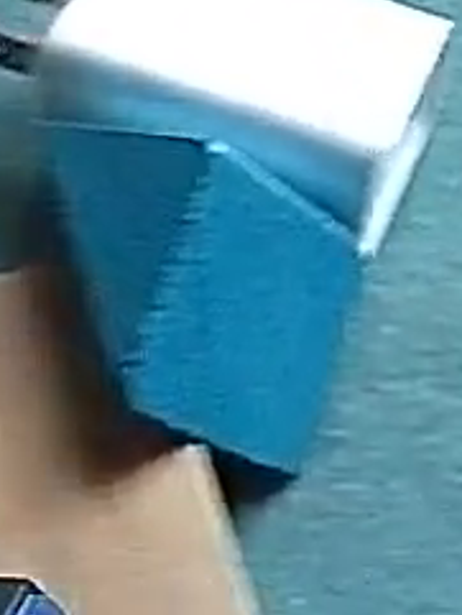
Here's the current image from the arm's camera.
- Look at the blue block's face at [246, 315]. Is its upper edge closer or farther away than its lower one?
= closer
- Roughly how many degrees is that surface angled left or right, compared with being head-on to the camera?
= 47 degrees right
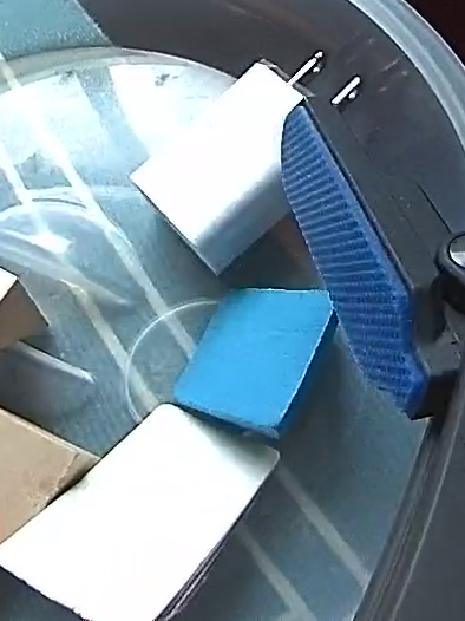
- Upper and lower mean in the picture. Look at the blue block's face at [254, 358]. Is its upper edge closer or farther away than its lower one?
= farther away
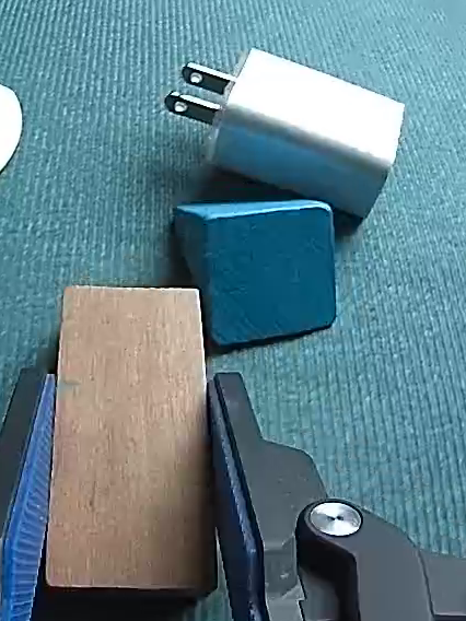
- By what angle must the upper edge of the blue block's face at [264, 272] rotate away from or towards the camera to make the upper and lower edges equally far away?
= turn it 7 degrees away from the camera
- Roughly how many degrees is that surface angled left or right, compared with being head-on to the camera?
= 21 degrees right
